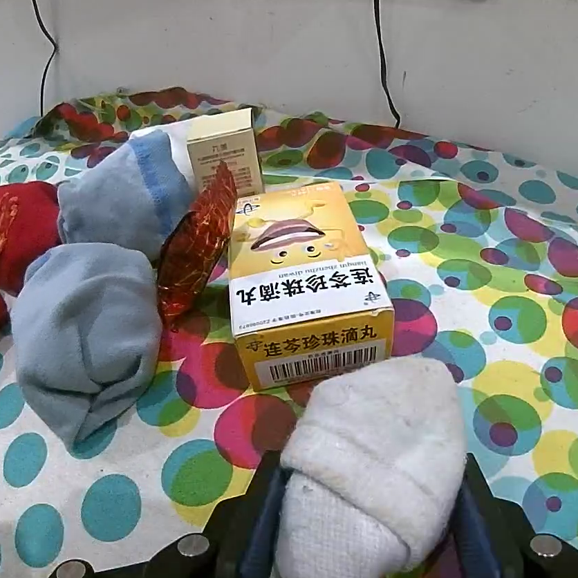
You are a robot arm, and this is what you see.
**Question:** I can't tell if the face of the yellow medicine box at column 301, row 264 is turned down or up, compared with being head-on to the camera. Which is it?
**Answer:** Up.

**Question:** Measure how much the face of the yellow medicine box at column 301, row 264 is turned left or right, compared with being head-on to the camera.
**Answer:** Left by 9 deg.

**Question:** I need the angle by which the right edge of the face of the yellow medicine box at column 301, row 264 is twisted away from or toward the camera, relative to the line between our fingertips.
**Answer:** 0 deg.

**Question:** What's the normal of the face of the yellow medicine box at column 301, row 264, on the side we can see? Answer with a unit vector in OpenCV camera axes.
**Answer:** [-0.12, -0.74, -0.67]

